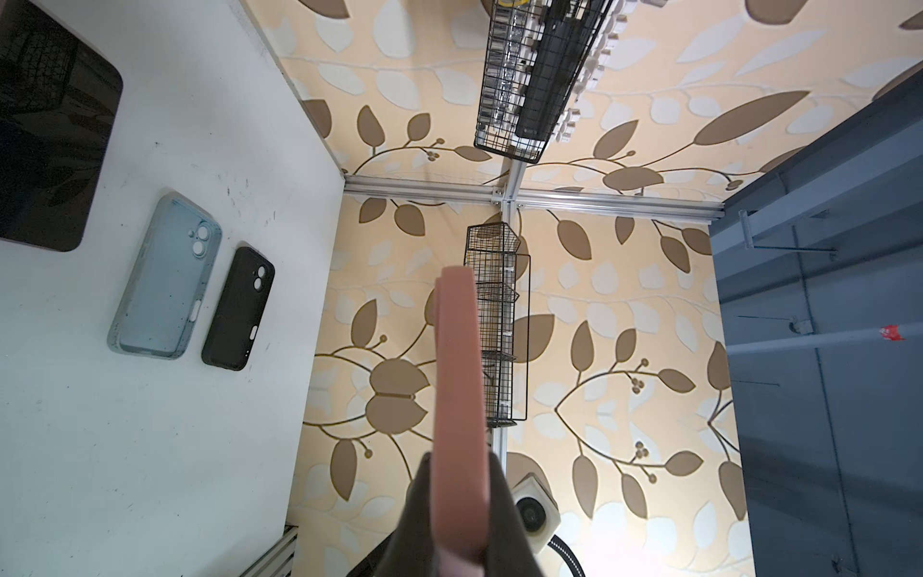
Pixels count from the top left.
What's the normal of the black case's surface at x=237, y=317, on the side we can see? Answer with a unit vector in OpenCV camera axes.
x=1.00, y=0.07, z=-0.02

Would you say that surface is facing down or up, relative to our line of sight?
down

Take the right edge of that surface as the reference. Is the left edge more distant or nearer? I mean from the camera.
nearer

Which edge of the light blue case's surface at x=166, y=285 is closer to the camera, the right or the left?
left

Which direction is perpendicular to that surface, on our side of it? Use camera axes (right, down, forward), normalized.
x=1.00, y=0.08, z=-0.02

